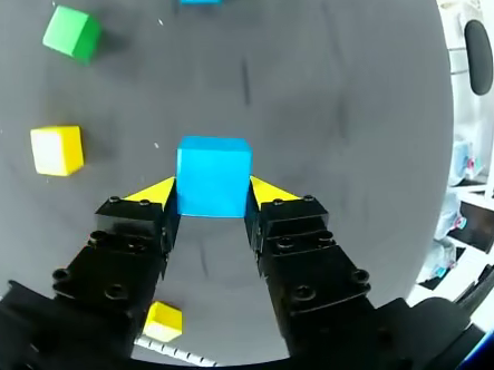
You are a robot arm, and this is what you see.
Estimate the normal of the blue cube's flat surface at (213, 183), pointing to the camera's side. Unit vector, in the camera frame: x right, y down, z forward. [0.14, 0.34, -0.93]
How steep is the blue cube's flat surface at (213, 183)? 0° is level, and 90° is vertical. 4°
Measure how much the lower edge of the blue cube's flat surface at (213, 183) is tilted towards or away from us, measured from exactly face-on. 20° away from us
